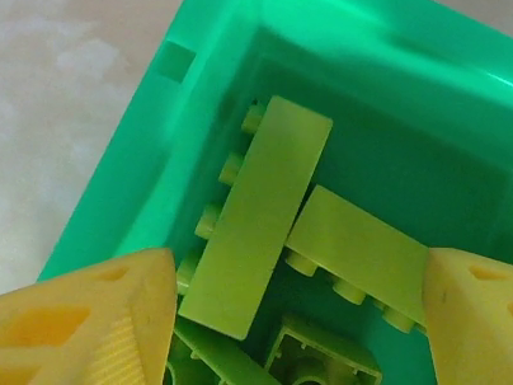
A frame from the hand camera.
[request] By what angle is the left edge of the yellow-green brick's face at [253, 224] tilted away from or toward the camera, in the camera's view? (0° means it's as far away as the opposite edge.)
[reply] 3 degrees away from the camera.
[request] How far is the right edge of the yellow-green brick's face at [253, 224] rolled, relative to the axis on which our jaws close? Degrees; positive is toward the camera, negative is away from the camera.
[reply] -1
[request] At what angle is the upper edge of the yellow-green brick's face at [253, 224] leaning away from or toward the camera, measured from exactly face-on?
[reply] 6 degrees toward the camera.
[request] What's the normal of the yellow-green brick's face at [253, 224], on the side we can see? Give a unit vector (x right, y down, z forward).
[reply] [-0.05, 0.04, -1.00]
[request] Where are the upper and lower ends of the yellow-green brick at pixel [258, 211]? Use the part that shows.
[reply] [302, 107] and [209, 327]
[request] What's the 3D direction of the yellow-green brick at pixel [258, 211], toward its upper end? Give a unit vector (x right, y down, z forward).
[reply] [0.39, -0.92, -0.05]
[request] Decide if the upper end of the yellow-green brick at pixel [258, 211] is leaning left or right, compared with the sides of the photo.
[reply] Right.
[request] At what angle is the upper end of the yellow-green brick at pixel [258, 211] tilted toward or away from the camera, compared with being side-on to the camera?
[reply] 5 degrees toward the camera.
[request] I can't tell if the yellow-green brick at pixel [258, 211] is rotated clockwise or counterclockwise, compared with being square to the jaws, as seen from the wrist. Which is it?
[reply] Clockwise.
